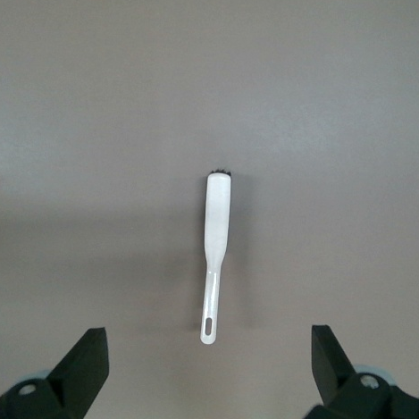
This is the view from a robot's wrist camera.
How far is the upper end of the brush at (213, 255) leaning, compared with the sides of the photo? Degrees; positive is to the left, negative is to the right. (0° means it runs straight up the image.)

-4

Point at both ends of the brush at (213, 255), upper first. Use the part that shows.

(219, 172) and (208, 344)

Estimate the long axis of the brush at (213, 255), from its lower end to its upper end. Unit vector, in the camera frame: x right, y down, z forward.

(0.06, -1.00, -0.06)

